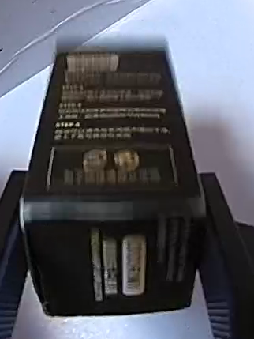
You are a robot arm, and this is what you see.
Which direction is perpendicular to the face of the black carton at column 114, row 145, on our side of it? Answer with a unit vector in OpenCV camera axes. x=0.02, y=-0.68, z=-0.73
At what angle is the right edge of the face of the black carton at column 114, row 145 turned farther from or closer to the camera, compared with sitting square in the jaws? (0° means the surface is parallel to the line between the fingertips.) 0 degrees
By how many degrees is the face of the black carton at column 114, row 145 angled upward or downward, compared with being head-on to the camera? up by 46 degrees
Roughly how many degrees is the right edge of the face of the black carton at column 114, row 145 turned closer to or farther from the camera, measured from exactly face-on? 0 degrees
